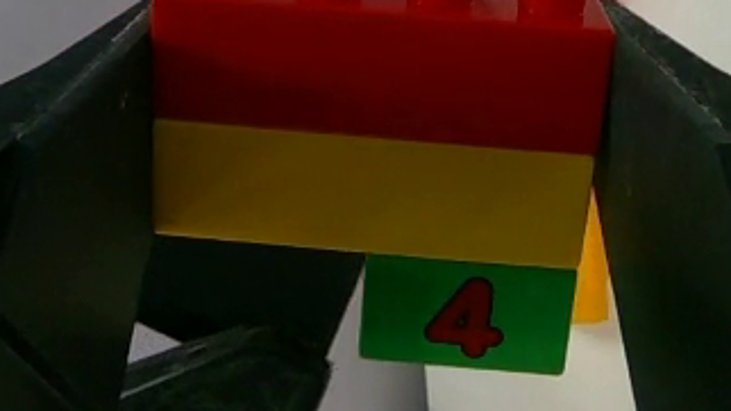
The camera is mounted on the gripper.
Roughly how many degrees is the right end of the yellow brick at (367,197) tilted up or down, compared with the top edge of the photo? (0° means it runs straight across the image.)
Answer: 6° down.
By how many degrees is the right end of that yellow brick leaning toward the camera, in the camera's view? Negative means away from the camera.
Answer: 3
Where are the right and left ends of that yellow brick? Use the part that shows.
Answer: (590,220) and (147,173)
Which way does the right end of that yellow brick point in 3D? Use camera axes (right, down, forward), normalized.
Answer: x=0.99, y=0.10, z=-0.05
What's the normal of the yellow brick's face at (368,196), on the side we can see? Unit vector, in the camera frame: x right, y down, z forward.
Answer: x=-0.10, y=0.52, z=-0.85
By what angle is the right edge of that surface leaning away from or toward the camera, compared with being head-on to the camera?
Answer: 6° toward the camera.
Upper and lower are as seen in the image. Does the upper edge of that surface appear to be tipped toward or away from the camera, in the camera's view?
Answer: Toward the camera.
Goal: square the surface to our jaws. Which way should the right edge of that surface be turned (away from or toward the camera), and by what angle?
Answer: Turn it 4° away from the camera.
